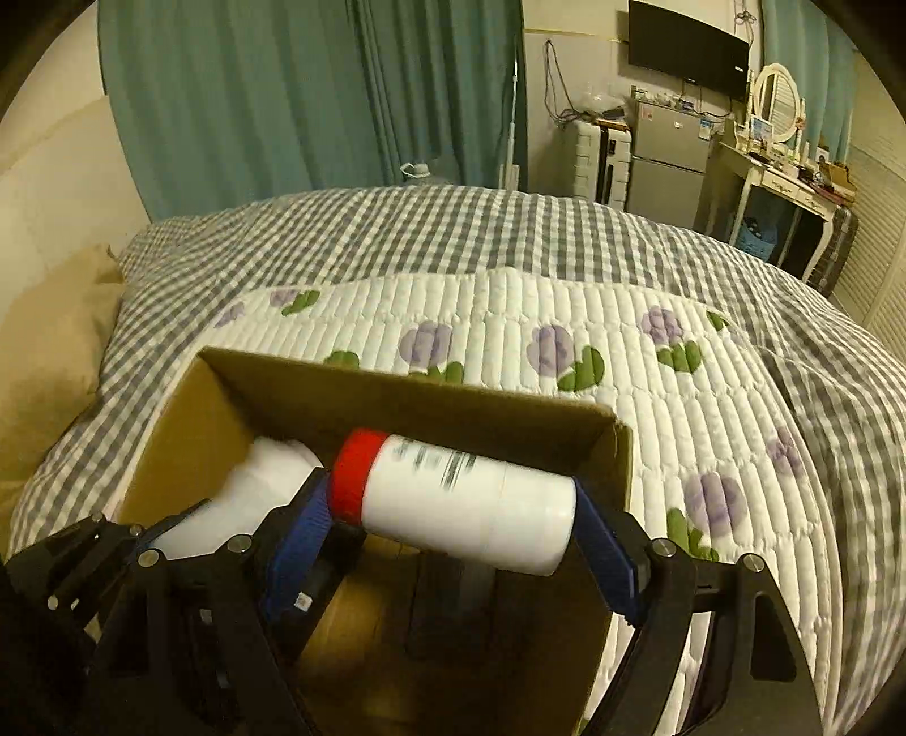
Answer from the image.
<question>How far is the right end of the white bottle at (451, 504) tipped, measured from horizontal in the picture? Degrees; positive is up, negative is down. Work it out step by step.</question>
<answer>Ends: right (571, 531); left (333, 467)
Result: -15</answer>
